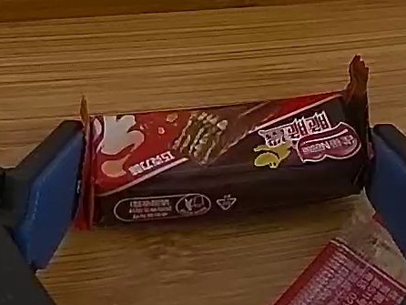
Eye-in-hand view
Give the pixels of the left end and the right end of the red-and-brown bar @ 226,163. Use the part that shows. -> 71,178 and 380,141
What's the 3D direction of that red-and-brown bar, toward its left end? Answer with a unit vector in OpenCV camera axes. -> x=-0.99, y=0.11, z=-0.11
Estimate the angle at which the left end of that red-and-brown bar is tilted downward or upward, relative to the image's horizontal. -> downward by 7 deg
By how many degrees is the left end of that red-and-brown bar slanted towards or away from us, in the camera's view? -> towards us by 9 deg
